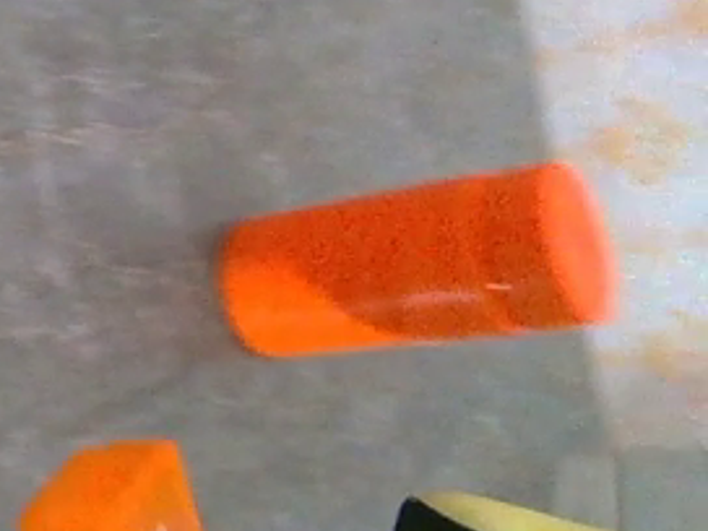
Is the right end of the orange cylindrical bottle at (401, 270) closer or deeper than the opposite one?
closer

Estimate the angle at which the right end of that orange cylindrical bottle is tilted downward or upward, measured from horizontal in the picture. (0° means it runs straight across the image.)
9 deg upward

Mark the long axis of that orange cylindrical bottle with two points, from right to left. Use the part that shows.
(607, 238) and (223, 297)

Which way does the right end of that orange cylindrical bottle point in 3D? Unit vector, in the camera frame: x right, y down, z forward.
[0.89, -0.17, -0.42]

